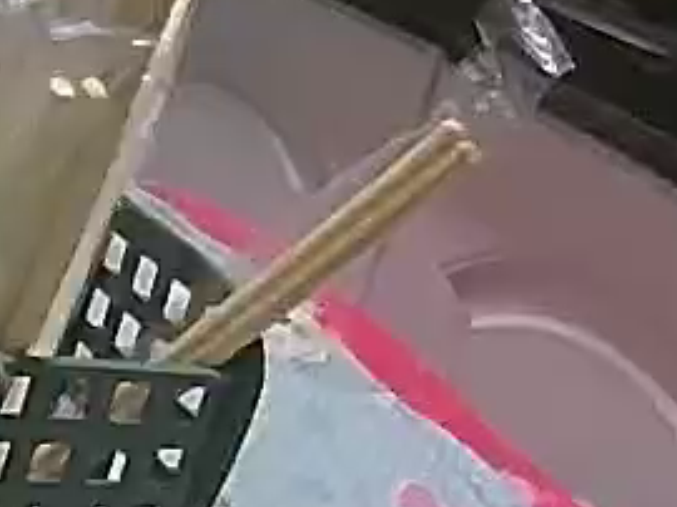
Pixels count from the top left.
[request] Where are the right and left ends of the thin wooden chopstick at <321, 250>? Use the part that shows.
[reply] <466, 125> and <173, 373>
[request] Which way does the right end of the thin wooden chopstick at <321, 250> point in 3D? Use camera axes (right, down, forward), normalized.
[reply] [0.77, -0.62, -0.14]
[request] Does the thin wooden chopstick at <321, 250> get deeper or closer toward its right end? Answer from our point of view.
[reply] Closer
